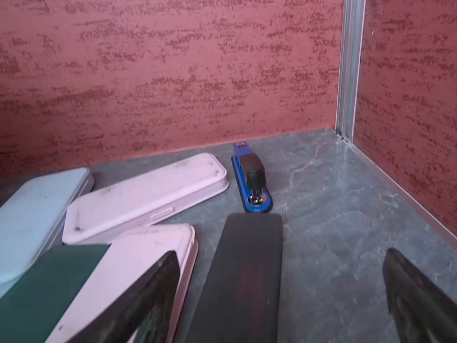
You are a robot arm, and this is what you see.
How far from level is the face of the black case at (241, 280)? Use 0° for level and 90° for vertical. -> 1°
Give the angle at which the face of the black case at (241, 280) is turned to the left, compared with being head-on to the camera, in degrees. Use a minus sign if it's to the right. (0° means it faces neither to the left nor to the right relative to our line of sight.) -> 8
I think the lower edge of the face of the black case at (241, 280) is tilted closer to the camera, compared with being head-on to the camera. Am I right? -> Yes
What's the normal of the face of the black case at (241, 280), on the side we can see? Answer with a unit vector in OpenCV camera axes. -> x=-0.12, y=-0.83, z=-0.54
